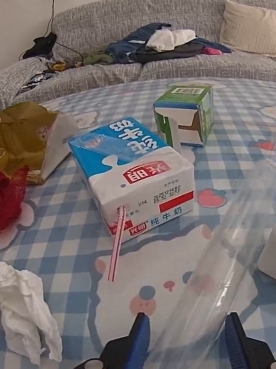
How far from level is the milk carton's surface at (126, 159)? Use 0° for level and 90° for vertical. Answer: 2 deg
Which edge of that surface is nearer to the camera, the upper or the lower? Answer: the lower edge
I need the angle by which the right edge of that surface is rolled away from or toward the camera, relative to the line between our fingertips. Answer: 0 deg
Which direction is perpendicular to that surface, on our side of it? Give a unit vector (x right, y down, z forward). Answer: x=-0.15, y=-0.77, z=-0.62
